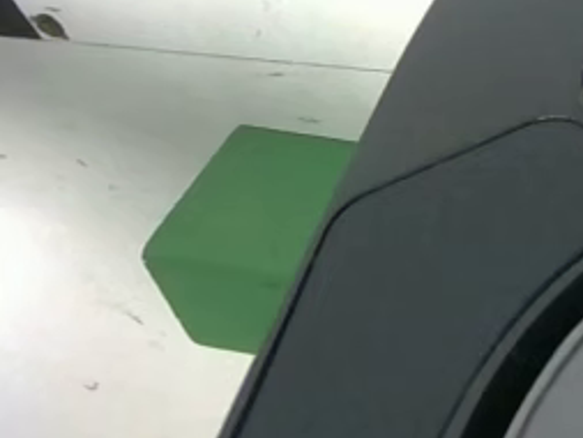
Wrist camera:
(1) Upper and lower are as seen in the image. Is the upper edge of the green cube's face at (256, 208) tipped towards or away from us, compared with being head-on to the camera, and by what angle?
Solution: 40° away
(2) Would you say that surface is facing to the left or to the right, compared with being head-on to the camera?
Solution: Left
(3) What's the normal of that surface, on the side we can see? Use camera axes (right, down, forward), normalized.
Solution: [-0.28, -0.60, -0.75]
